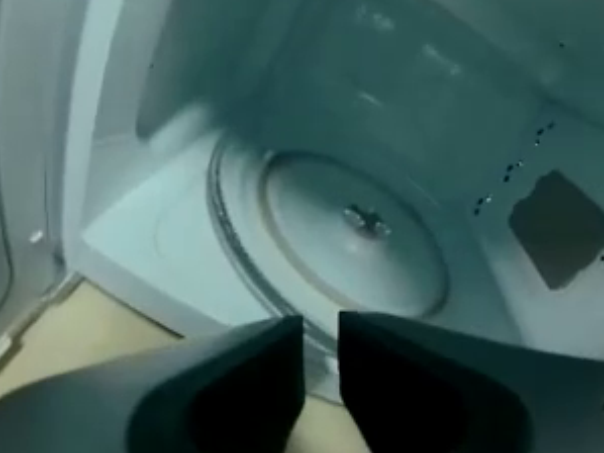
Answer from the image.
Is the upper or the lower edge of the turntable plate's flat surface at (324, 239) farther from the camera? upper
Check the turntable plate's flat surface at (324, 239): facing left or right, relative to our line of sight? right
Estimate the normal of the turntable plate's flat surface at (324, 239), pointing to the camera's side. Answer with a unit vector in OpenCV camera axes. x=0.47, y=-0.64, z=-0.60
